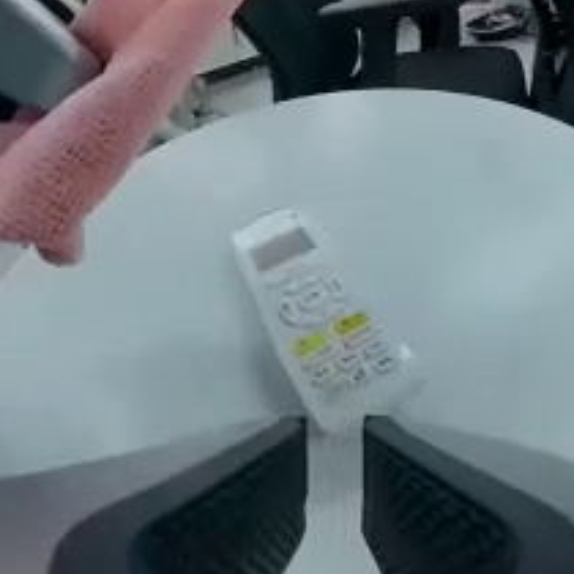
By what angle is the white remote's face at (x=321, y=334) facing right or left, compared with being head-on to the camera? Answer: Left by 15°
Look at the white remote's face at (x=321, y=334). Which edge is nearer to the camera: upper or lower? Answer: The lower edge
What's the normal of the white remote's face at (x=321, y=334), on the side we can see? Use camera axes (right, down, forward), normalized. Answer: [-0.26, -0.67, -0.69]
